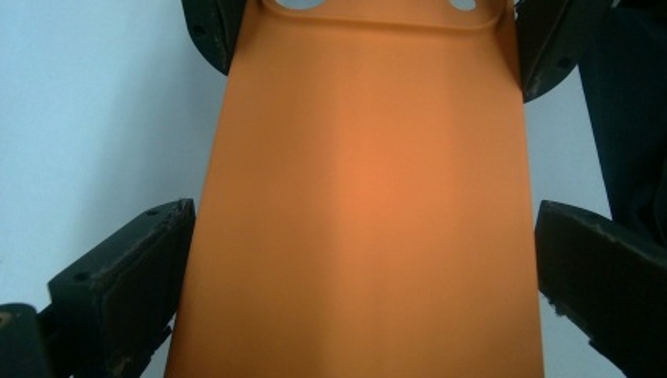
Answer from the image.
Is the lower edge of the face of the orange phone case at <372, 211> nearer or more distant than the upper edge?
Nearer.
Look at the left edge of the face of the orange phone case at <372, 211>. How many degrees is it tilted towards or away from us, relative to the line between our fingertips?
Towards us by 1 degree.
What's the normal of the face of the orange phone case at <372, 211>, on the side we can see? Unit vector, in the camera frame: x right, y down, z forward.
(0.02, -0.26, -0.97)
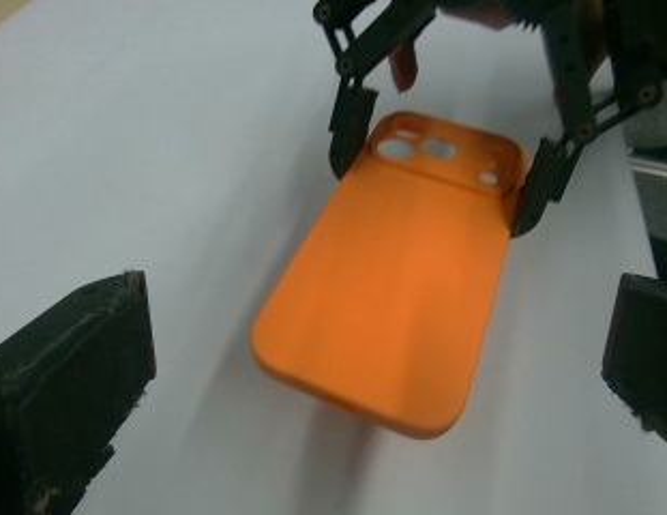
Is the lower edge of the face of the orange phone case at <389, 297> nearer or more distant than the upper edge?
Nearer.
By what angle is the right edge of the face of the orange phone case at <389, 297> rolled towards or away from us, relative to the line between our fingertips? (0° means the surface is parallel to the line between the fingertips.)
Away from us by 2 degrees.
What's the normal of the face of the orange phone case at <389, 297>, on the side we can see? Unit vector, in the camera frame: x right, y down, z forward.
(0.04, -0.60, -0.80)
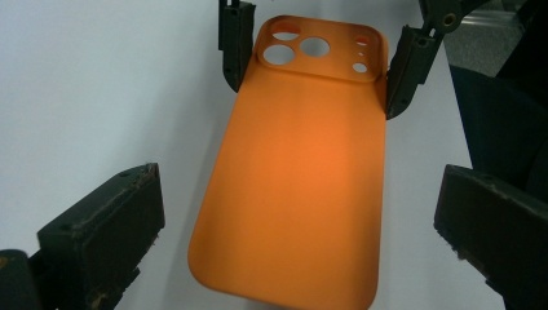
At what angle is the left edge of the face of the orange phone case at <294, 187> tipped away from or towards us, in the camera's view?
Towards us by 4 degrees.
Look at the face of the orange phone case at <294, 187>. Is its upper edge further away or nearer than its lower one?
Further away.
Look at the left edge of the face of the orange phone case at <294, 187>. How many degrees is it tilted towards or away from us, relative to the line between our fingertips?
0 degrees.
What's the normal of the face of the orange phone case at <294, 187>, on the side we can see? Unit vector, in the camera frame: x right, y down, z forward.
(0.00, -0.42, -0.91)
